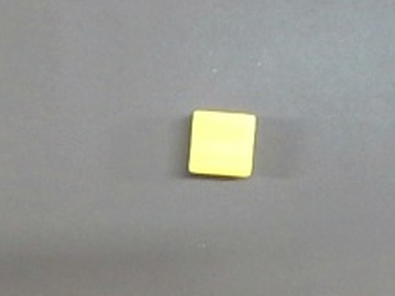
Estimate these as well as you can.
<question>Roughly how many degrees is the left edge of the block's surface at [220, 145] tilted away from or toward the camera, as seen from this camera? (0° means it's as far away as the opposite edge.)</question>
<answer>away by 1°</answer>
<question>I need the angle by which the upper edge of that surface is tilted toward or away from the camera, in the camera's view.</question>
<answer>away by 2°</answer>
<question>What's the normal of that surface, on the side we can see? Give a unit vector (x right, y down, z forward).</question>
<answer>x=-0.05, y=-0.03, z=-1.00</answer>
